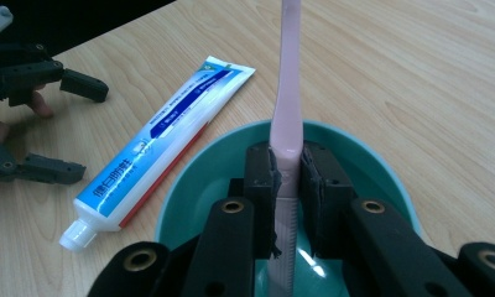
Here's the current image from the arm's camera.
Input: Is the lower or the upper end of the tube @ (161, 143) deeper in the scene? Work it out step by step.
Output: Ends: upper (239, 55); lower (67, 248)
Axis, lower to upper (right, down, forward): [0.48, -0.73, 0.48]
Result: the upper end
